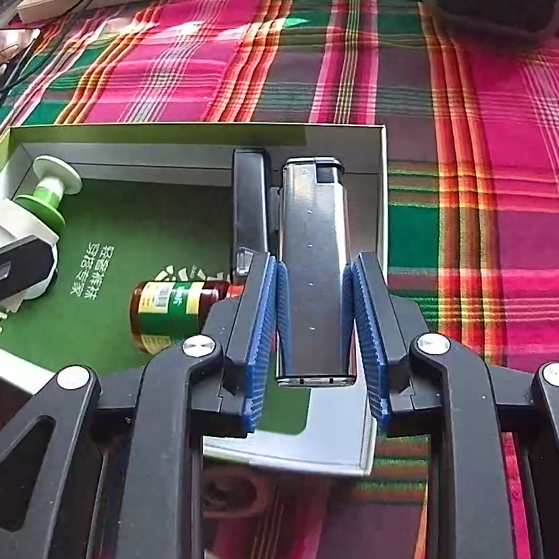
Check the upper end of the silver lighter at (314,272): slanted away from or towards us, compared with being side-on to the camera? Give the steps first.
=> Ends: upper (311,156); lower (318,386)
Axis, lower to upper (right, down, forward): [0.02, -0.90, 0.44]
Result: Away.
